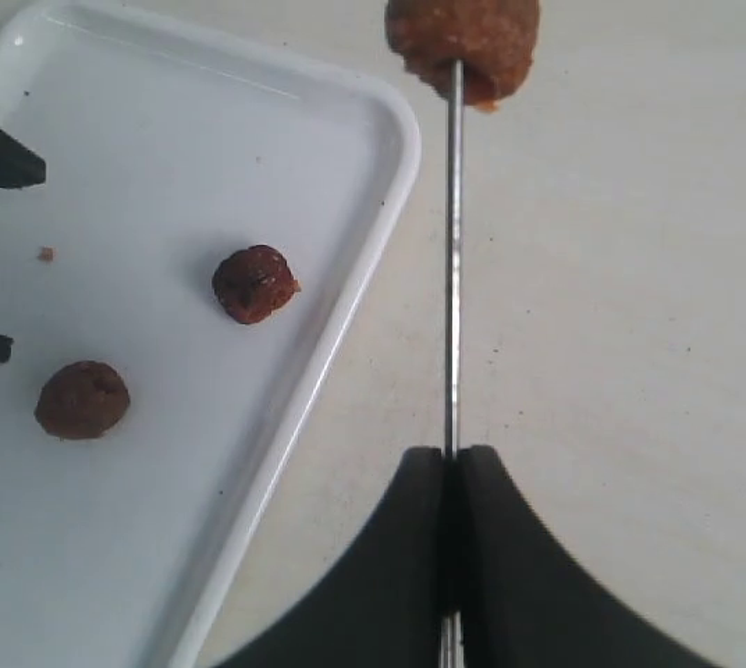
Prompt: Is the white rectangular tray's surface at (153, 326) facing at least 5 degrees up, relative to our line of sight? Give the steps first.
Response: Normal (right, down, forward): x=-0.28, y=-0.21, z=-0.94
Result: Yes.

